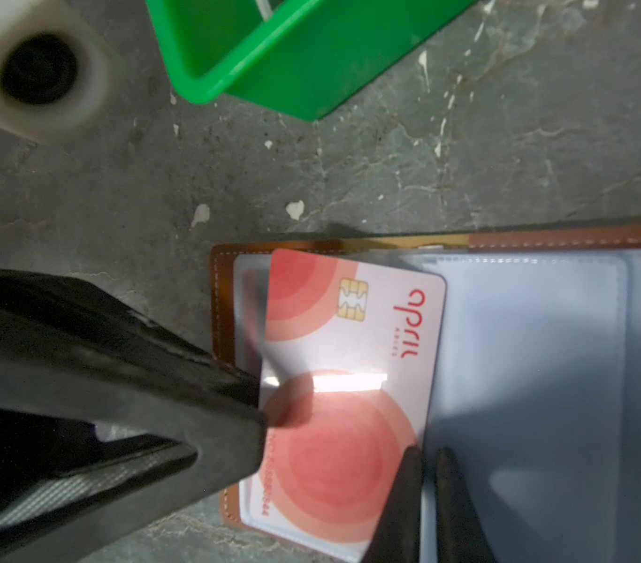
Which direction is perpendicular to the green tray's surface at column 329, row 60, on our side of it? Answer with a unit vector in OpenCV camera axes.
x=0.42, y=0.91, z=-0.05

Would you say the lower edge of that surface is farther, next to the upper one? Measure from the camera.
yep

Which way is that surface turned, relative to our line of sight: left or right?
right

